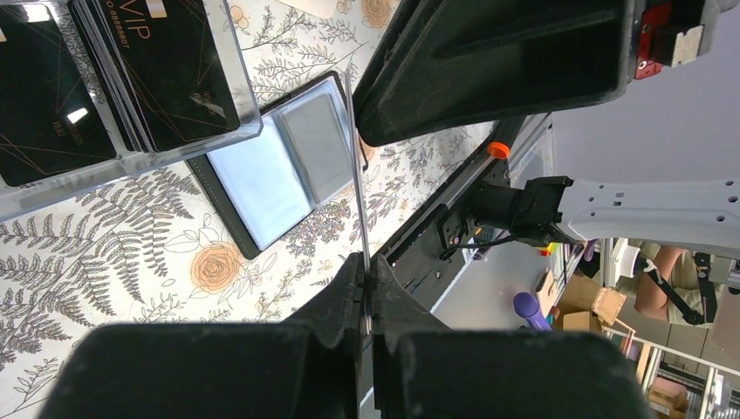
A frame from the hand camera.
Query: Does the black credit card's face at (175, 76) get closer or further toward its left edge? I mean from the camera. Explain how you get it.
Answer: Normal (right, down, forward): x=0.72, y=0.16, z=-0.67
Result: Closer
